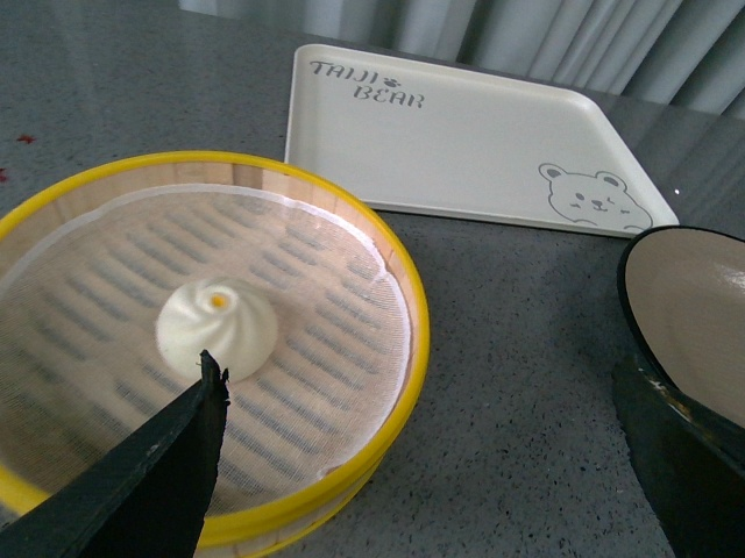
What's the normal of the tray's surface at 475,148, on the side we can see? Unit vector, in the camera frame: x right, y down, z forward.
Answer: (0.21, -0.67, -0.71)
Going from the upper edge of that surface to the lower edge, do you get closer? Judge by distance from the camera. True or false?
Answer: True.
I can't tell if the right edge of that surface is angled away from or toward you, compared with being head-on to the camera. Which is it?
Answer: Away from me.
